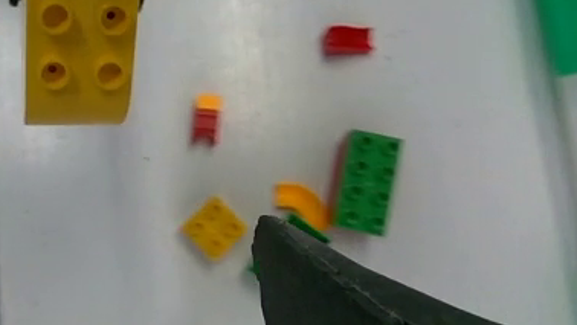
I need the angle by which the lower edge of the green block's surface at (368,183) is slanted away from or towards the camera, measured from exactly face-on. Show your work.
Normal (right, down, forward): (0.17, -0.12, -0.98)
Result: 5° towards the camera.
